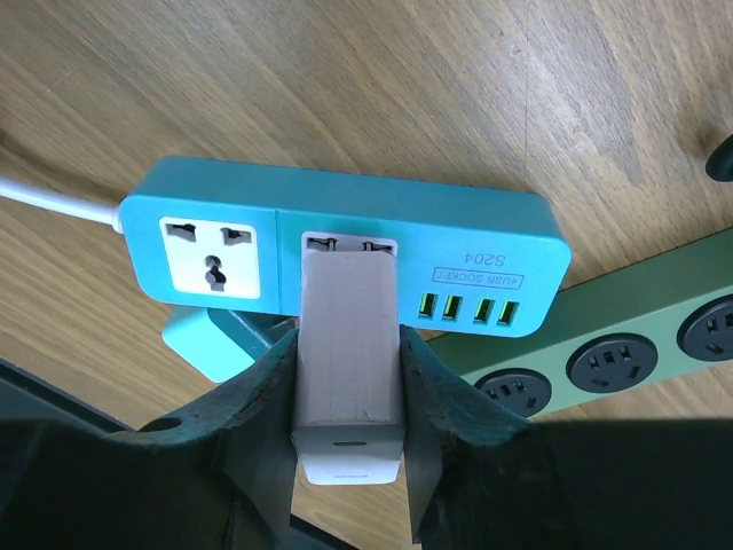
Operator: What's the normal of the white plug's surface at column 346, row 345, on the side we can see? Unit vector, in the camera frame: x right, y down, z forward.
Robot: (0.00, -0.62, -0.78)
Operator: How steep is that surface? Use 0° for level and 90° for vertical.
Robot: 77°
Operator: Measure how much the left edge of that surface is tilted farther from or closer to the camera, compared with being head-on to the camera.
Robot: farther from the camera by 2°
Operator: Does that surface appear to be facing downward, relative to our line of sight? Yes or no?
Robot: no
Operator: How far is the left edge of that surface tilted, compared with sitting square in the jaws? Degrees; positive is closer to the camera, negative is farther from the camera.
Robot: 1
